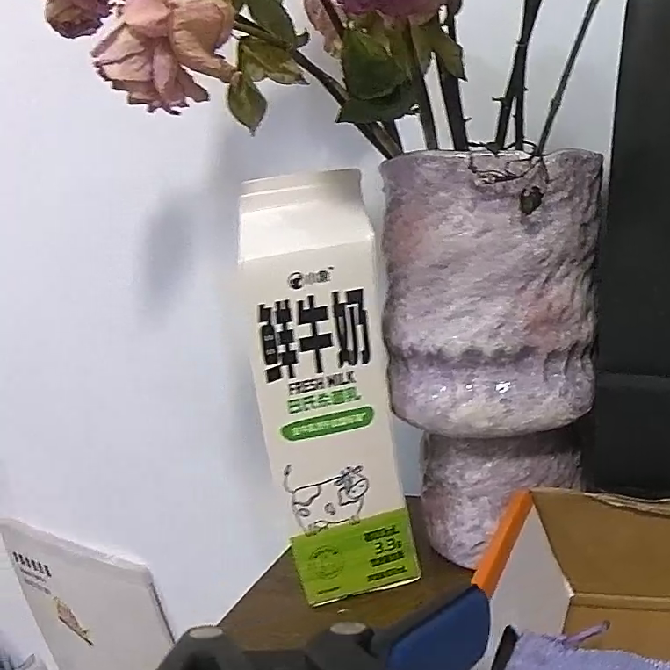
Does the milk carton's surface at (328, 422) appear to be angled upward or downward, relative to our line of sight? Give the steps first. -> Normal (right, down, forward): (0.09, 0.18, -0.98)
Result: down
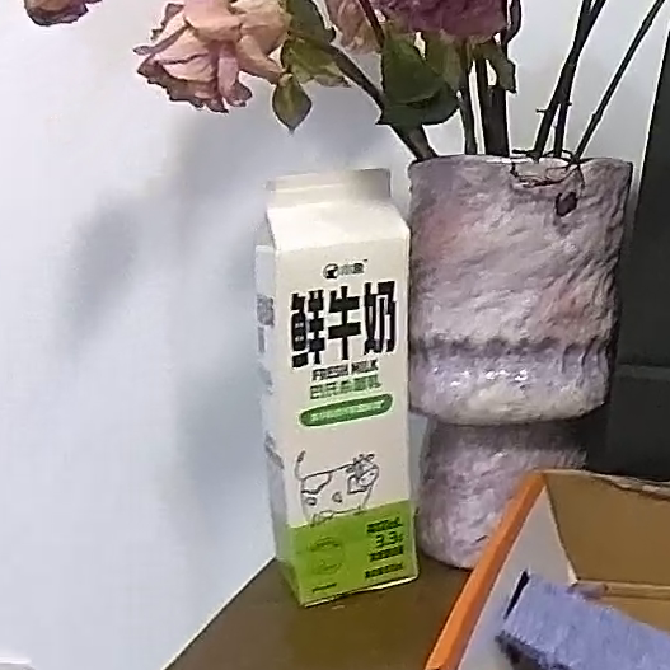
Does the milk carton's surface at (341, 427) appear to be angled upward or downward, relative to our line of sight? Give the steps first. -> Normal (right, down, forward): (0.23, 0.13, -0.96)
Result: down
